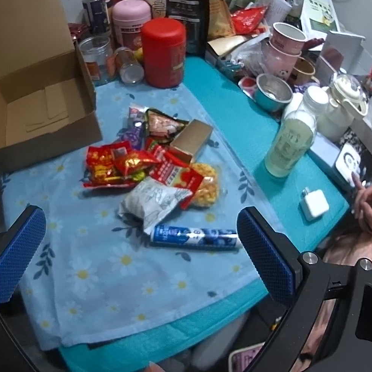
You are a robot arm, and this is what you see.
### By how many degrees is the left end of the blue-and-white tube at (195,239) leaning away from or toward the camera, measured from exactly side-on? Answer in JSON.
{"direction": "toward", "degrees": 6}

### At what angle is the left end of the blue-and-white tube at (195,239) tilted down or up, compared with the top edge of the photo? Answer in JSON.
{"direction": "up", "degrees": 4}

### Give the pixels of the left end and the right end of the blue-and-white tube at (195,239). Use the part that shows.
(148,234) and (242,241)

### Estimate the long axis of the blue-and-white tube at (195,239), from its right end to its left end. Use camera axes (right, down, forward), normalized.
[-0.99, -0.09, -0.05]

